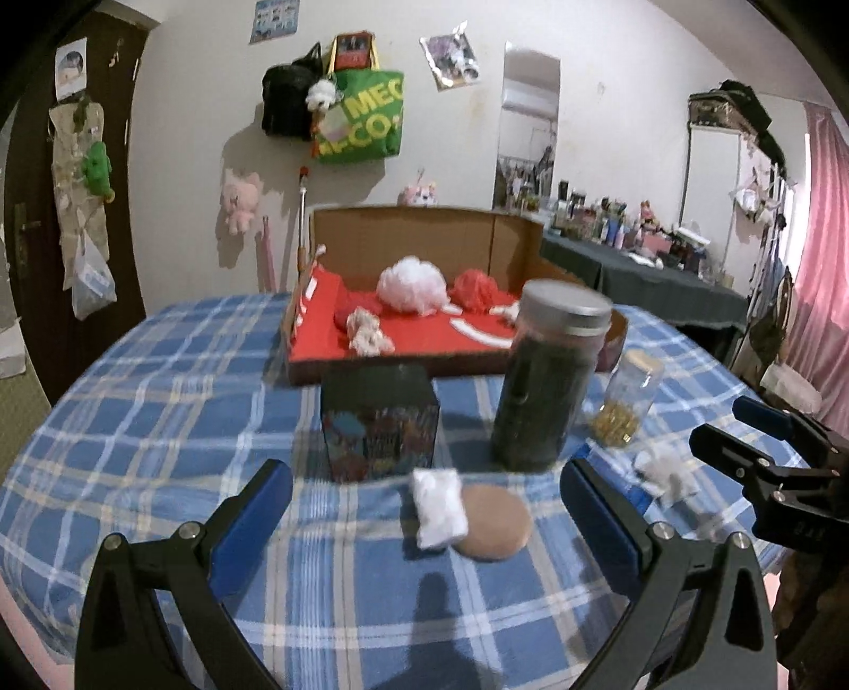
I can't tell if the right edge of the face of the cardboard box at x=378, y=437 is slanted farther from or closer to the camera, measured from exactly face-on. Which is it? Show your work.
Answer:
Normal (right, down, forward): (0.22, 0.47, -0.85)
Result: farther from the camera
